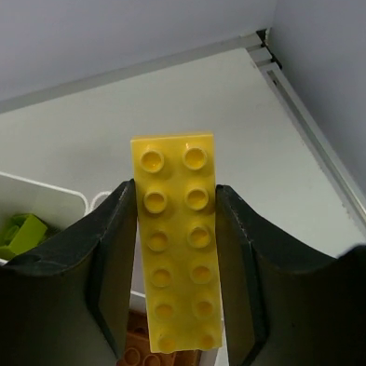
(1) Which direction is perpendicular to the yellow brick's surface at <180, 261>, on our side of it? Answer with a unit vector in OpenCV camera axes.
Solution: x=0.03, y=0.22, z=-0.98
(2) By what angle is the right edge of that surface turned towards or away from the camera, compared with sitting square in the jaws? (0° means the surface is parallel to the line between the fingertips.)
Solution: Away by 2°
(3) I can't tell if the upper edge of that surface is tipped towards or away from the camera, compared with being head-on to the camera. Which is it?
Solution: Towards
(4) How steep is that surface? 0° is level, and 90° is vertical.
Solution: 38°
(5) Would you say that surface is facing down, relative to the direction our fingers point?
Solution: No
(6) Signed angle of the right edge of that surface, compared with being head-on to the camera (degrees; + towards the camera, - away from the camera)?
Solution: -2
